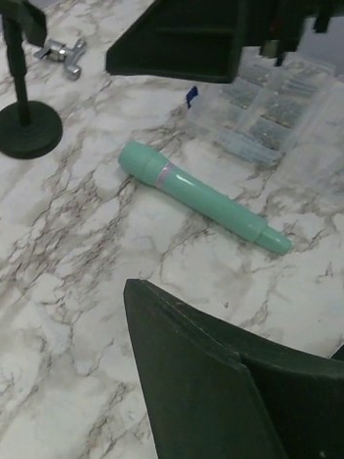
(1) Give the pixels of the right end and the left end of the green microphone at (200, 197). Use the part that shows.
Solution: (289, 250) and (122, 152)
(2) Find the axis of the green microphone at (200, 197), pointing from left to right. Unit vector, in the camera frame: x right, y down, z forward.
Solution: (0.83, 0.55, -0.04)
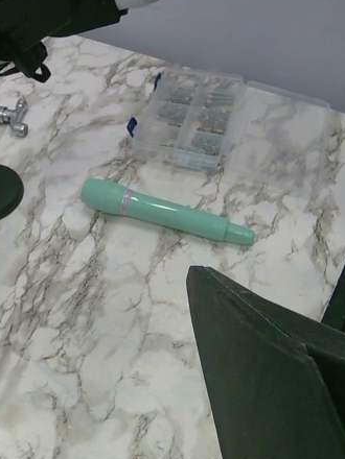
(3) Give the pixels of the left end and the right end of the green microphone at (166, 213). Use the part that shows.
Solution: (82, 188) and (254, 240)
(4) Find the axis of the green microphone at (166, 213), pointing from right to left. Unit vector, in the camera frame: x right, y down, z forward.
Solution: (-0.95, -0.30, 0.06)
